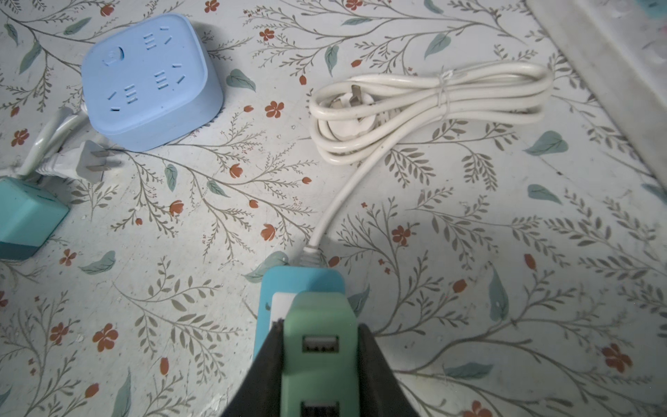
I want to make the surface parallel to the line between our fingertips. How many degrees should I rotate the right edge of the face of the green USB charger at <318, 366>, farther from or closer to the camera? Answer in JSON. {"turn": "farther", "degrees": 3}
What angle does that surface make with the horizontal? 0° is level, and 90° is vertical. 8 degrees
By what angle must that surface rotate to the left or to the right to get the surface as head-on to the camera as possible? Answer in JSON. {"turn": "right", "degrees": 4}
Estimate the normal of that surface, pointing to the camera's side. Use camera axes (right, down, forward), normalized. [0.00, -0.14, -0.99]
